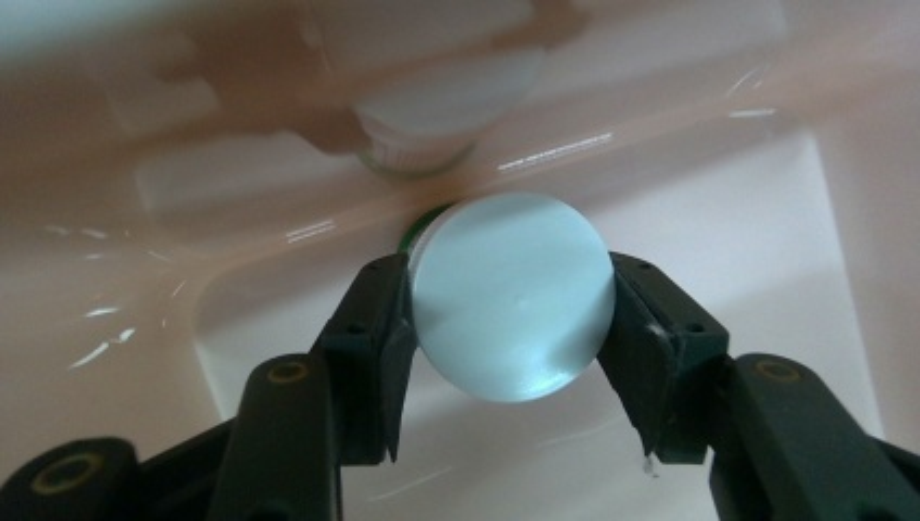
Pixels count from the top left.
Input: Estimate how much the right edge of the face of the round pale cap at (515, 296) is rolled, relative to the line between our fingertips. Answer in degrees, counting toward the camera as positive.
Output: -5
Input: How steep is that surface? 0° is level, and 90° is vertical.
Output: 3 degrees.
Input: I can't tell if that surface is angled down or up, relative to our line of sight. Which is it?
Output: Down.
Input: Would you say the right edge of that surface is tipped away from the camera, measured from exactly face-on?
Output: Yes.
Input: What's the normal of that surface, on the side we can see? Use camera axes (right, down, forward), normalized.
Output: (0.08, 0.09, -0.99)
